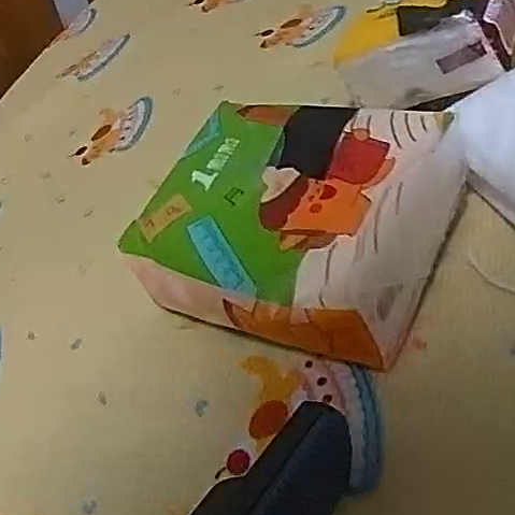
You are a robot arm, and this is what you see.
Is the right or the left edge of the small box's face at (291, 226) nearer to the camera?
The right edge
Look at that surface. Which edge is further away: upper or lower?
The upper edge
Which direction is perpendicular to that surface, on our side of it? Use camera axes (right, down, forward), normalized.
x=-0.43, y=-0.55, z=-0.72
